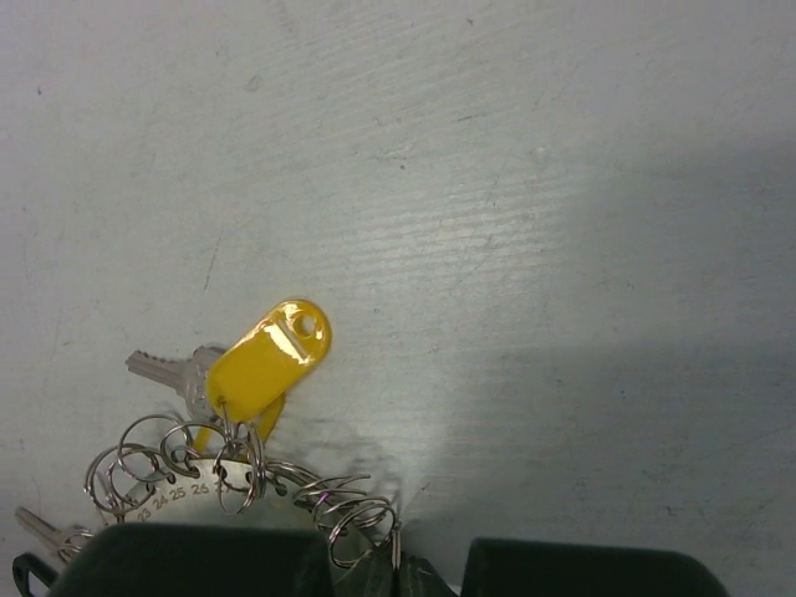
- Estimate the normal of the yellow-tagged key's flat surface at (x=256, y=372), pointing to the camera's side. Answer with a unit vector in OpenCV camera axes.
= x=-0.27, y=0.18, z=-0.95
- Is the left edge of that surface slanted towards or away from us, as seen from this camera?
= Away
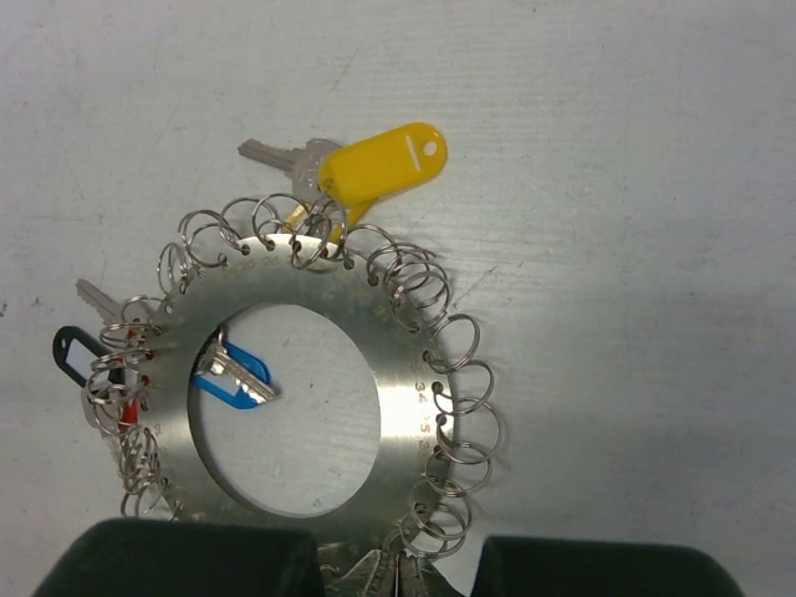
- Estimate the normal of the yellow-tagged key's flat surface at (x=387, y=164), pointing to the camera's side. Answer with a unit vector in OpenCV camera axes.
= x=-0.24, y=0.08, z=-0.97
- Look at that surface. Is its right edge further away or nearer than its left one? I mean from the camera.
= Nearer
